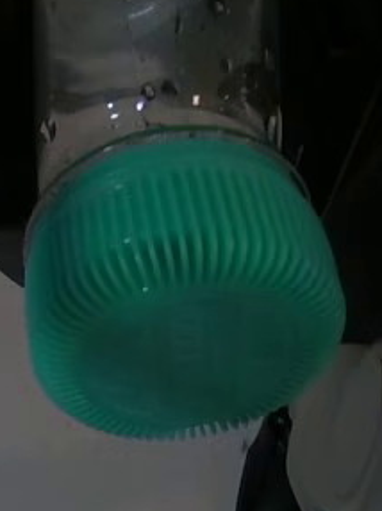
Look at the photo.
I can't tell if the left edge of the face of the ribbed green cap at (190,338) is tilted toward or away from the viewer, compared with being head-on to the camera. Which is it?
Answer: toward the viewer
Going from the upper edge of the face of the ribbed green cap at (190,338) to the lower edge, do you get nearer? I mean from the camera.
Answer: no
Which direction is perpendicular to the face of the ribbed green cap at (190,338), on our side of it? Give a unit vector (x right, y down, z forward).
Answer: (0.17, 0.63, -0.76)
